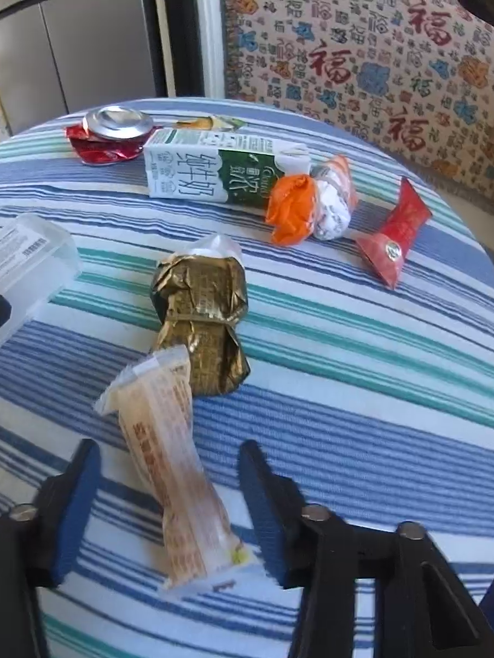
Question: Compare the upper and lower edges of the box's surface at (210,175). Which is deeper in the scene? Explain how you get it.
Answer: Normal (right, down, forward): (-0.09, 0.69, -0.72)
Result: Lower.

